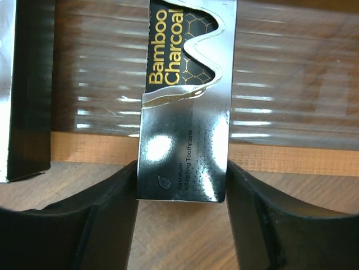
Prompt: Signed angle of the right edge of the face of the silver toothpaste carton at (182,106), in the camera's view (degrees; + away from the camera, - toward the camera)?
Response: 0

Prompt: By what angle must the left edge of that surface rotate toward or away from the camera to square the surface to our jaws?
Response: Turn it away from the camera by 1 degree

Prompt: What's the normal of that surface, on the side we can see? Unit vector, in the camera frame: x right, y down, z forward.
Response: (-0.01, -0.04, -1.00)

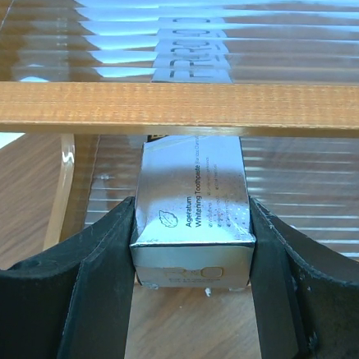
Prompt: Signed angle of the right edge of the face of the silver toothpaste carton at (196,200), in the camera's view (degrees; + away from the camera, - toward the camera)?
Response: 0

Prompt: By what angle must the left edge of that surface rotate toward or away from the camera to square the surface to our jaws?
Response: 0 degrees

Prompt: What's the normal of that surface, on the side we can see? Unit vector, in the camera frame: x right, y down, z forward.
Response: (-0.04, -0.53, -0.85)

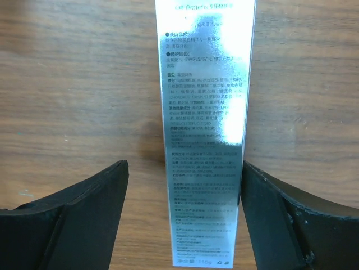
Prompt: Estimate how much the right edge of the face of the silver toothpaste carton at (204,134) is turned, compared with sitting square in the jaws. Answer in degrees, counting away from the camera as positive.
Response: -4

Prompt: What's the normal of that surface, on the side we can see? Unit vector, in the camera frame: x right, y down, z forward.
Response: (-0.09, 0.35, -0.93)

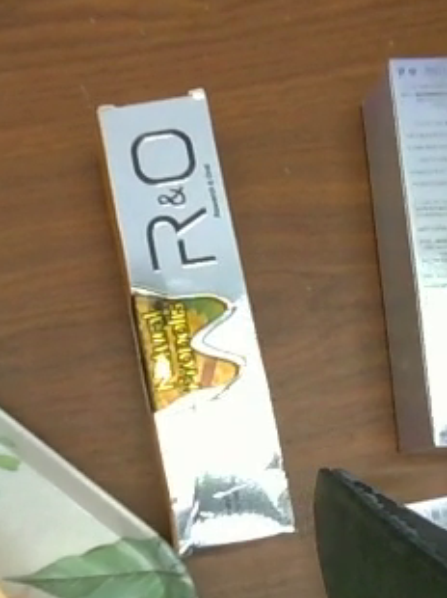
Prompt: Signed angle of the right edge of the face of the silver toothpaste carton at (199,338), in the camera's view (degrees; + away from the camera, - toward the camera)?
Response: 4

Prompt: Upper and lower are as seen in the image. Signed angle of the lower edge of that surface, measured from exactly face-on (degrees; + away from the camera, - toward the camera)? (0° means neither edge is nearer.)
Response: -13

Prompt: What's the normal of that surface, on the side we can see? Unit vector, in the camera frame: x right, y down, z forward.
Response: (0.09, -0.27, -0.96)

